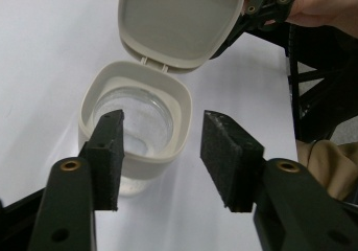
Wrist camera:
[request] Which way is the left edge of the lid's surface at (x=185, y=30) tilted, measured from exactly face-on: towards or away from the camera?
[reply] Away.
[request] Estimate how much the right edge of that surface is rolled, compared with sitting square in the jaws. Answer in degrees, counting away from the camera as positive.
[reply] -22
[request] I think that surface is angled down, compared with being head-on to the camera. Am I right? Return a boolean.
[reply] True
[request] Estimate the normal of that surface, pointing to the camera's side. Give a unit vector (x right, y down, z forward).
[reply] [-0.29, 0.79, -0.54]
